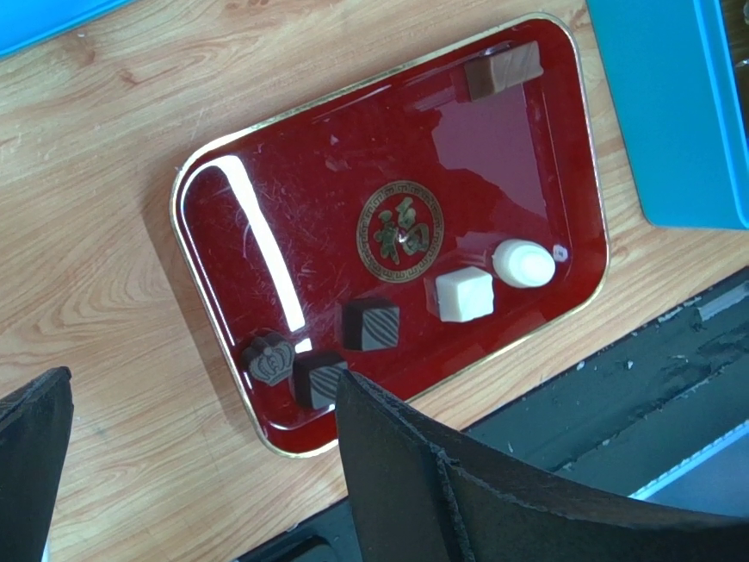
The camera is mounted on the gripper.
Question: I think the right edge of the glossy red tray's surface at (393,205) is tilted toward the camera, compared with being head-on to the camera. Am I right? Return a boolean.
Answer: False

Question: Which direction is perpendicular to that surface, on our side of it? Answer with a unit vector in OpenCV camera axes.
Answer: x=0.54, y=0.14, z=-0.83

